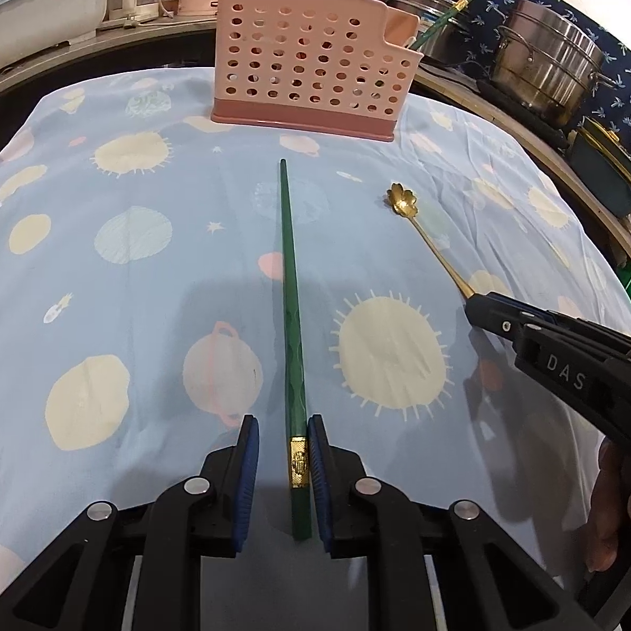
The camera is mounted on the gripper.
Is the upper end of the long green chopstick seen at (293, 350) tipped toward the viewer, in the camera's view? Nope
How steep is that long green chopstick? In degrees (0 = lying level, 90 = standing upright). 1 deg
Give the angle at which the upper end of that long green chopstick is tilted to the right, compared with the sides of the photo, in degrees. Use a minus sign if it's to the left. -3
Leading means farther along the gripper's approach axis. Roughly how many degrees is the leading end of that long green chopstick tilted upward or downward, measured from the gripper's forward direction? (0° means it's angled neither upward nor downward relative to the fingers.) Up by 45 deg
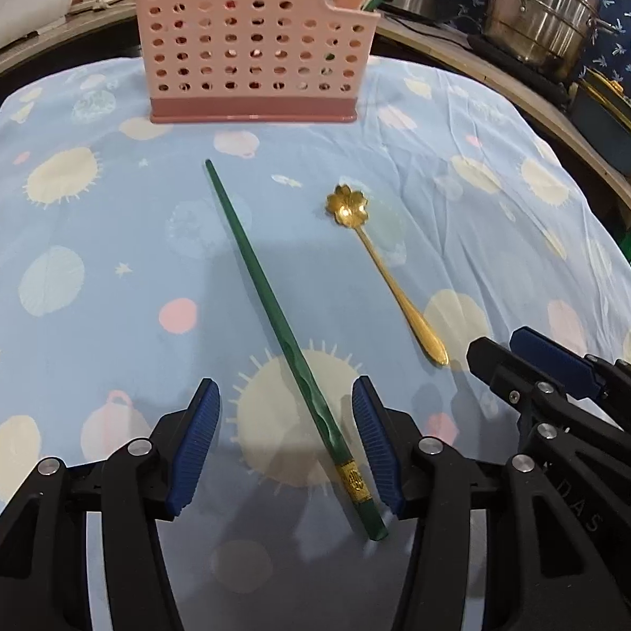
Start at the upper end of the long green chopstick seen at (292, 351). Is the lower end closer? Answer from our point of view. Yep
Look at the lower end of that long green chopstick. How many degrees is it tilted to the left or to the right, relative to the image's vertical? Right by 25 deg
